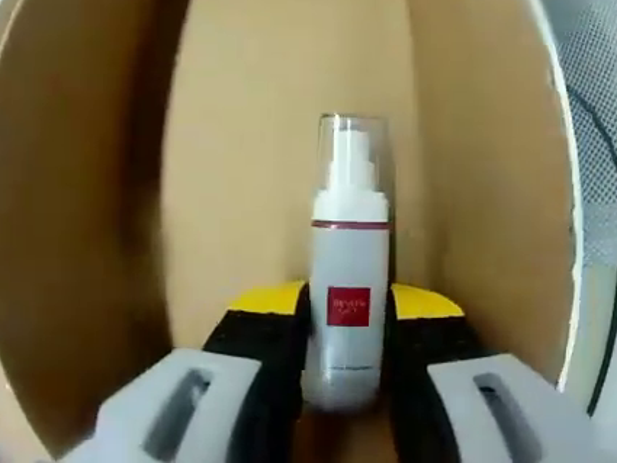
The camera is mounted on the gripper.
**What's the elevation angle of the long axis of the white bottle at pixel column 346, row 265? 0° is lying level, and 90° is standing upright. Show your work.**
Ends: lower column 341, row 411; upper column 351, row 116
Axis, upper to lower (right, down, forward): (-0.07, 0.99, -0.12)
Up: (-0.02, 0.07, -1.00)
Result: 11 degrees

